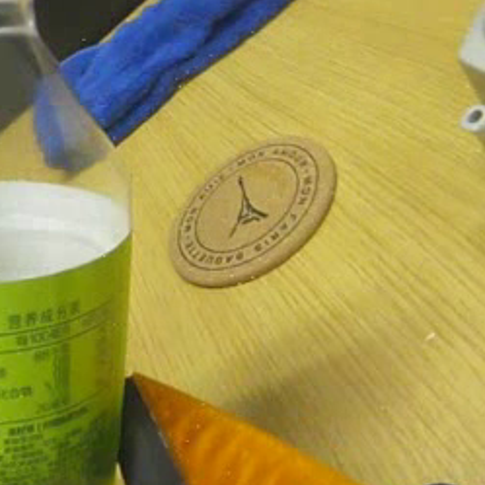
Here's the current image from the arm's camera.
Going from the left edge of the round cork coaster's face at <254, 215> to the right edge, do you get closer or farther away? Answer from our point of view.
Closer.

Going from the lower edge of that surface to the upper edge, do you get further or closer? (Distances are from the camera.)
Further.

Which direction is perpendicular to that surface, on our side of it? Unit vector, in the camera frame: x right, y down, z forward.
(-0.54, -0.59, -0.60)

